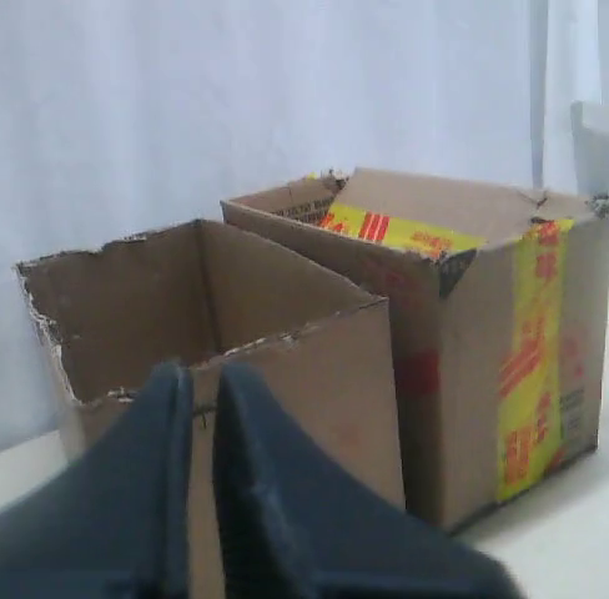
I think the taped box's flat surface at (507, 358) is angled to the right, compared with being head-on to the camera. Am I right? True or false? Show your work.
Normal (right, down, forward): x=0.56, y=0.29, z=-0.78
Result: true
